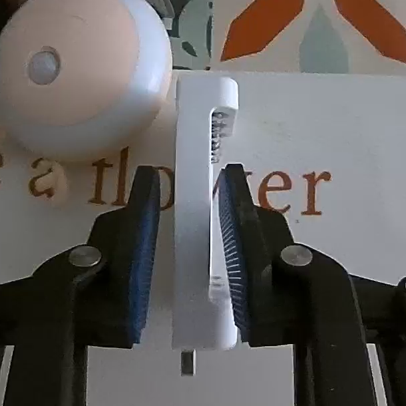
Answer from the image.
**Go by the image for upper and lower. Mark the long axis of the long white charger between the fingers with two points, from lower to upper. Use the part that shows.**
column 201, row 375 and column 197, row 72

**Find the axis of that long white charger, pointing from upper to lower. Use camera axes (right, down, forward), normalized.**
[0.02, 1.00, -0.08]

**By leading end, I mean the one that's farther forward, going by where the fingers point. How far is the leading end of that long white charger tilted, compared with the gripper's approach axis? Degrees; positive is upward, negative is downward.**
52

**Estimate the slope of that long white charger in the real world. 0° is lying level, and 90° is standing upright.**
3 deg

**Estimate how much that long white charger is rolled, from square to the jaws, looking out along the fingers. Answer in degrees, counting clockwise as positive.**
-1

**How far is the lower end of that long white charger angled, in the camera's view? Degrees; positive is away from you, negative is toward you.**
-2

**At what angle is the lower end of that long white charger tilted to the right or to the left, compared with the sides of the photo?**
1 deg right

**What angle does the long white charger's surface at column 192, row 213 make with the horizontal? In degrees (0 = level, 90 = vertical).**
7 deg

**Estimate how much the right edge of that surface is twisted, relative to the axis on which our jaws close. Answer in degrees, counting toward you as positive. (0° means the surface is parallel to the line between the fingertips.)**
-1

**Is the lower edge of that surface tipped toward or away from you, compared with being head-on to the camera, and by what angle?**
2 deg toward

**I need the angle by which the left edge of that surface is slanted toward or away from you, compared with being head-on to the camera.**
1 deg toward

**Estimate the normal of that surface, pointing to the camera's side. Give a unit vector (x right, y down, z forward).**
[0.05, -0.06, -1.00]

